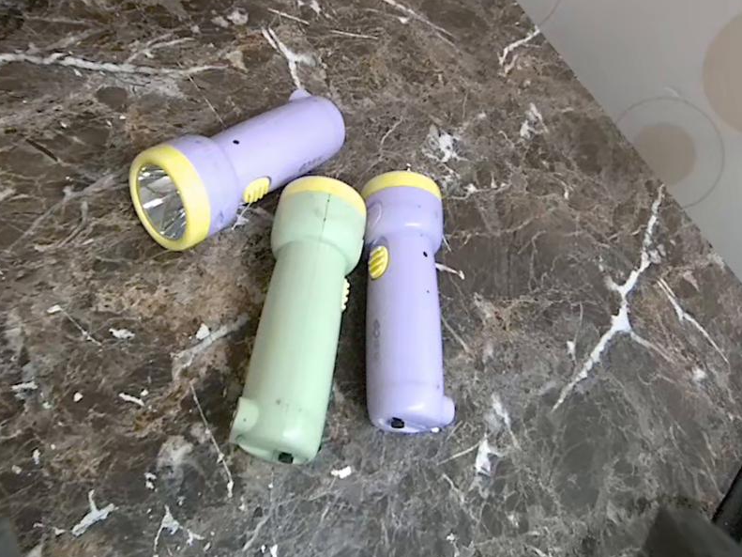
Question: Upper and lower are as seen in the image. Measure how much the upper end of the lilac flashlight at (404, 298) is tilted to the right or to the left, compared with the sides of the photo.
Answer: right by 1°

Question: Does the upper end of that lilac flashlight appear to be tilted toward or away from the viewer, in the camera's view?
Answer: away

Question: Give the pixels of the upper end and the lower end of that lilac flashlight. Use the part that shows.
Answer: (407, 171) and (401, 432)

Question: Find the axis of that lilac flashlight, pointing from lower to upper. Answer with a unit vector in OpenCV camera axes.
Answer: [0.05, -0.90, 0.43]

